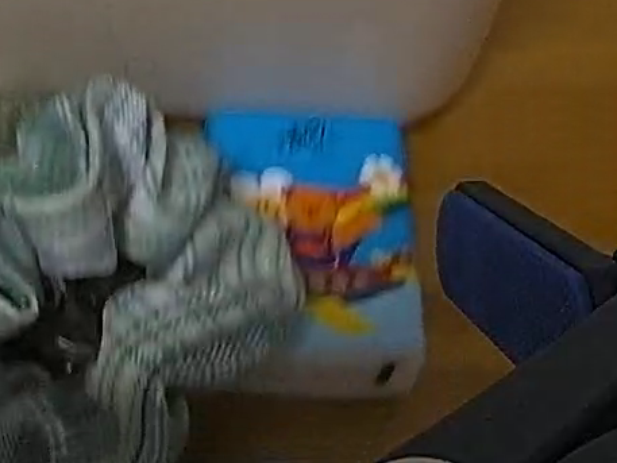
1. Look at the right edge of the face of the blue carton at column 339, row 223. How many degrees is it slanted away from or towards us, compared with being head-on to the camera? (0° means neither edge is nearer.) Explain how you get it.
Normal (right, down, forward): [0.16, -0.54, -0.83]
Result: 12° away
